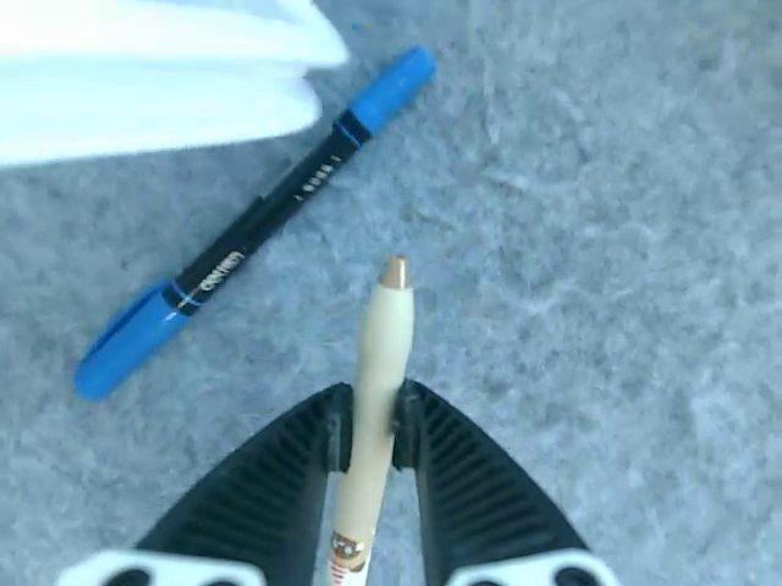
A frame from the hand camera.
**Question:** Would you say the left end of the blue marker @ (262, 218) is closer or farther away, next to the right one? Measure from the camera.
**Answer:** Farther away

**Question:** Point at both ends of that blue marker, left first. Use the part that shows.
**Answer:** (79, 393) and (431, 55)

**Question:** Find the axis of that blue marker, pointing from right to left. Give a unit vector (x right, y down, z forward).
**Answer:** [-0.74, 0.66, 0.16]

